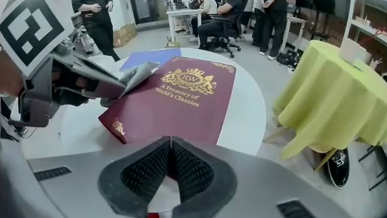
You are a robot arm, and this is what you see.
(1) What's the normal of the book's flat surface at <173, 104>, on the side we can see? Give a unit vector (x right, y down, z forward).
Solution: [0.04, -0.63, -0.78]
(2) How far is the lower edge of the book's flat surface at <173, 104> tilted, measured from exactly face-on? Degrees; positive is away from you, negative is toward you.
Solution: -41
